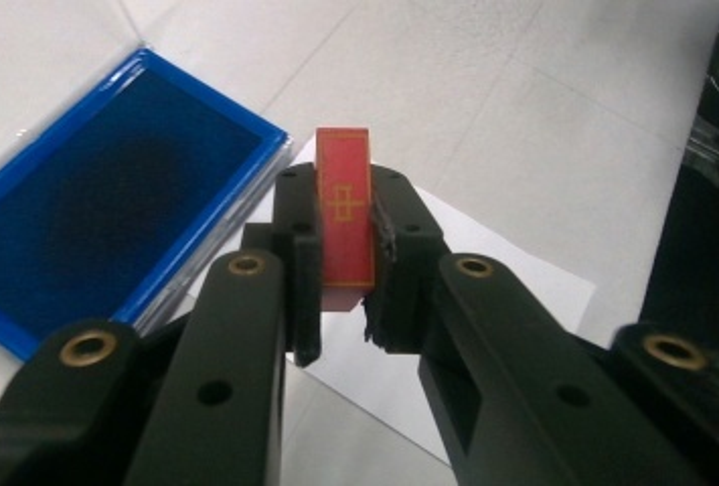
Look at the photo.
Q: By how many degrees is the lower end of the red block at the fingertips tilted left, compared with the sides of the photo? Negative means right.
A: -4
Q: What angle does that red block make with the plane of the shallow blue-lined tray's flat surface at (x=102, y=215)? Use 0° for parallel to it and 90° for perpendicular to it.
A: 9°
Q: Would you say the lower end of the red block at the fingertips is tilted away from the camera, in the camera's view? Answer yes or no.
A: No
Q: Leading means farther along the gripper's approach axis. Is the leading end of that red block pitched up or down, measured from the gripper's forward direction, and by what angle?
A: 59° up
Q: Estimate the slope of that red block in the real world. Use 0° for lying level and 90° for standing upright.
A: 9°
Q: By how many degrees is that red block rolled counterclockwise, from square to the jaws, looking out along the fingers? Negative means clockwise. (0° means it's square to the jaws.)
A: 2
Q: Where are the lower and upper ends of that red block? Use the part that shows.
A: (x=352, y=310) and (x=340, y=127)
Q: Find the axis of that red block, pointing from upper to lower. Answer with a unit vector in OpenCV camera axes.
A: x=0.07, y=0.97, z=-0.23
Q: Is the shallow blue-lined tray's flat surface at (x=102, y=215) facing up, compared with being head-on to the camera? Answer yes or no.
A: Yes
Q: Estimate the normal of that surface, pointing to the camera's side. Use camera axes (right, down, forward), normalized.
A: x=0.21, y=-0.39, z=-0.89
